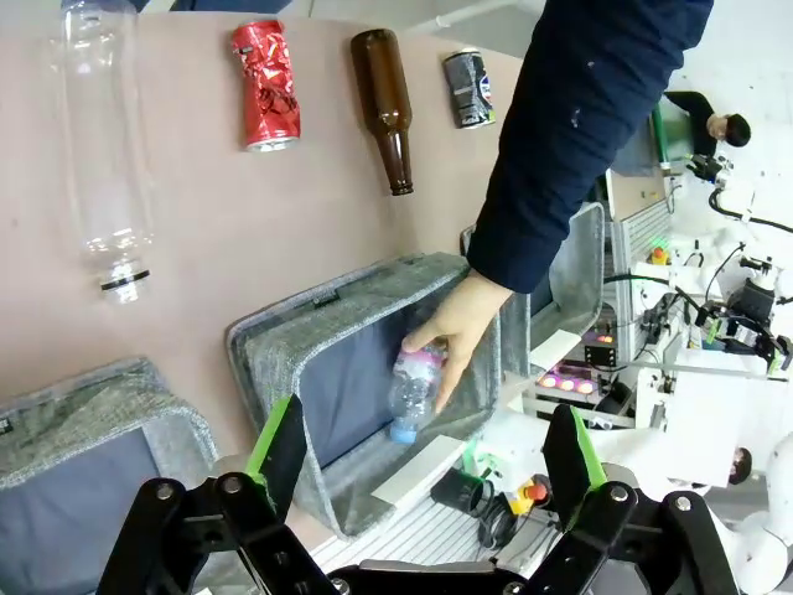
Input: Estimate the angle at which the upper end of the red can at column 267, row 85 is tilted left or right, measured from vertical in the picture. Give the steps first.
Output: Ends: upper column 260, row 21; lower column 274, row 150
Result: 6° left
